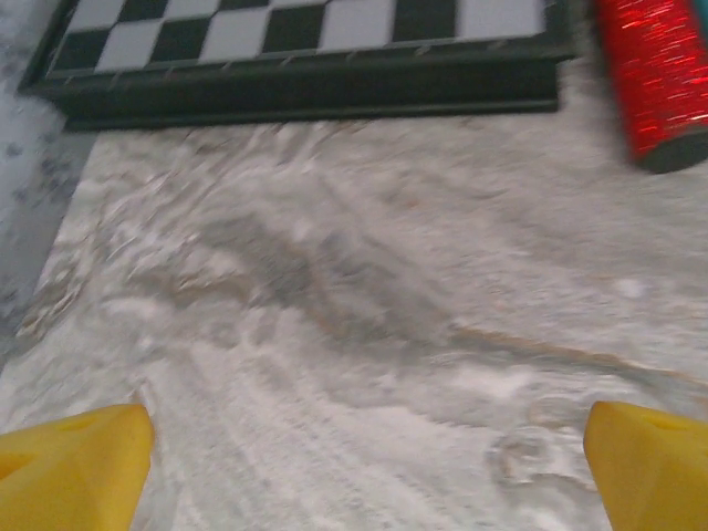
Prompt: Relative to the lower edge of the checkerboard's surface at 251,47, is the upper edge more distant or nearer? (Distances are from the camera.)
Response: More distant.

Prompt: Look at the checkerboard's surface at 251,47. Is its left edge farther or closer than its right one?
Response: Farther.

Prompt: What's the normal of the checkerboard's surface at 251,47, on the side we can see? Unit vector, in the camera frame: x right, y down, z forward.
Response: (-0.22, -0.33, -0.92)

